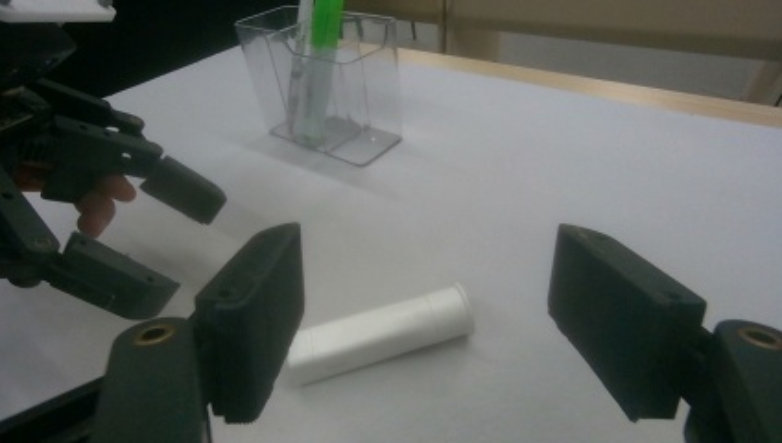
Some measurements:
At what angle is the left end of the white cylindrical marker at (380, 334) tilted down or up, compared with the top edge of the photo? down by 18 degrees
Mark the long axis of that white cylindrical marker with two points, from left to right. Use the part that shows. (286, 364) and (469, 306)
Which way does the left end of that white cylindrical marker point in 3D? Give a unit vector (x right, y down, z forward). x=-0.95, y=0.27, z=-0.13
